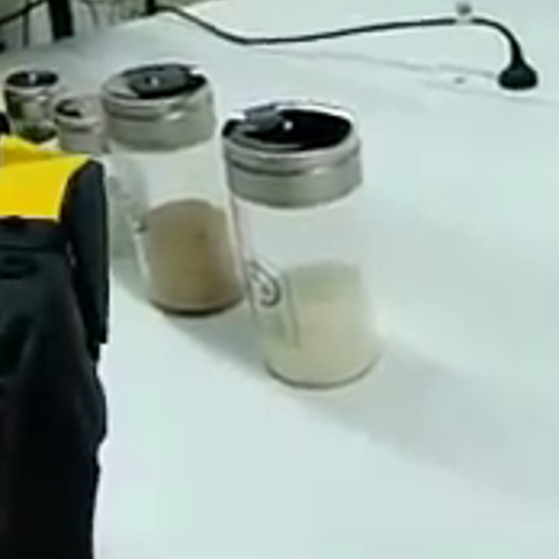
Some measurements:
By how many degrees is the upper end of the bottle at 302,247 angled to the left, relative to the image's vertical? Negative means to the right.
9
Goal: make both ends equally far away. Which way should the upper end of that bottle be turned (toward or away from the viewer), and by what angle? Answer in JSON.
{"turn": "away", "degrees": 34}
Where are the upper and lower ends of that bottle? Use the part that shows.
284,106 and 326,385
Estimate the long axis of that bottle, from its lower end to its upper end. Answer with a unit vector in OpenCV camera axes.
[-0.11, -0.81, -0.58]
